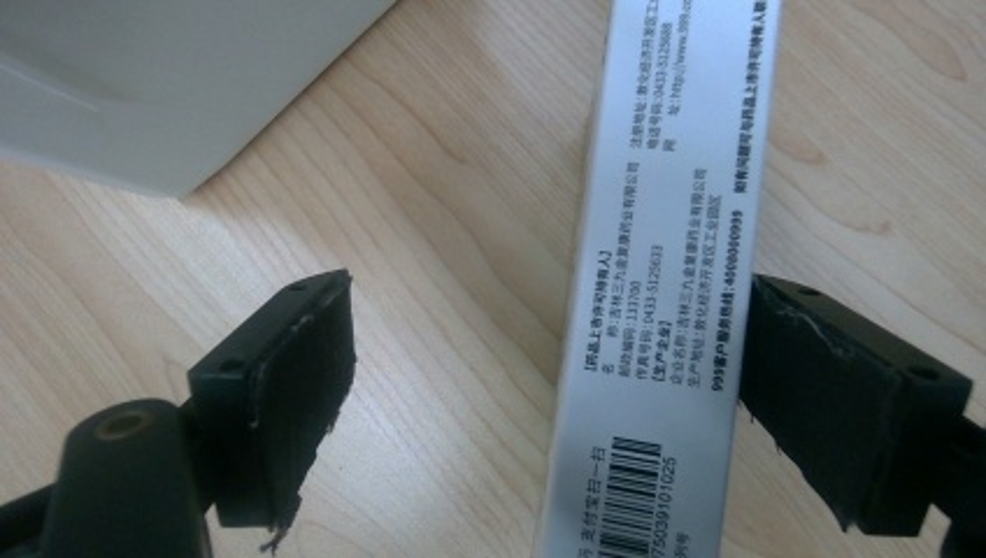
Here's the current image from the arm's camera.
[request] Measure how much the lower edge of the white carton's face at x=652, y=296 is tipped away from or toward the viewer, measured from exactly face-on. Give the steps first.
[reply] Normal (right, down, forward): (-0.14, -0.08, -0.99)
Result: toward by 3°
